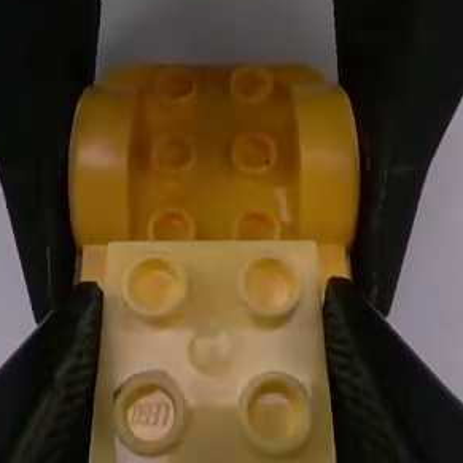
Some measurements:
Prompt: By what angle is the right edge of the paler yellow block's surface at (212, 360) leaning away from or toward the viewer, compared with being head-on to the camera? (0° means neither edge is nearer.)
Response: Toward by 1°

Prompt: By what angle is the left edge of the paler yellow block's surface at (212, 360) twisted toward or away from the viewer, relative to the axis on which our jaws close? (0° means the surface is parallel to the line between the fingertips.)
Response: 0°

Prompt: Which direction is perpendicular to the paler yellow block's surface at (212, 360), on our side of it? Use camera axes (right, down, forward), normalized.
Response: [0.01, -0.29, -0.96]

